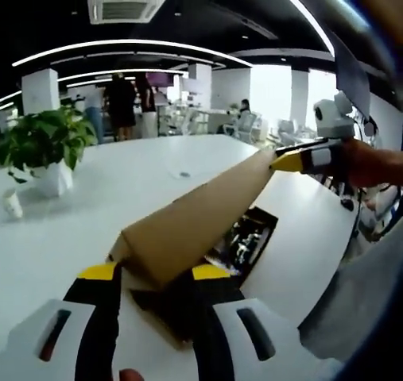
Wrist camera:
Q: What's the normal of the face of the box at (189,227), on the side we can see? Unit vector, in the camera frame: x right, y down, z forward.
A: [0.37, -0.67, -0.65]
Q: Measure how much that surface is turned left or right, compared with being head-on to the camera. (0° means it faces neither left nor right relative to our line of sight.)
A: Right by 23°.
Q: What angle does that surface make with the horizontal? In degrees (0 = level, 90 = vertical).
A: 19°.
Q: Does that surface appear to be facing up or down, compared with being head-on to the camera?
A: Up.
